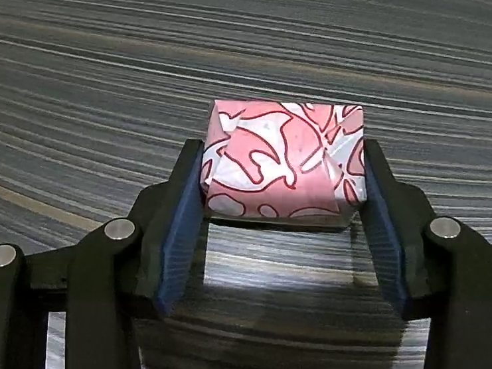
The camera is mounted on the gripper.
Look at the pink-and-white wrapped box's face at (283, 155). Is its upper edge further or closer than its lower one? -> further
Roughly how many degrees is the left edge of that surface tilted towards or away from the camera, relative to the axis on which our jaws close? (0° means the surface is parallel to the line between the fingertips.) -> away from the camera by 1°
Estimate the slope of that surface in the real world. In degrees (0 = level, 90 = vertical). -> 4°
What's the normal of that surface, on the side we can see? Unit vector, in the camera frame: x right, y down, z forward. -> (-0.07, -0.31, -0.95)
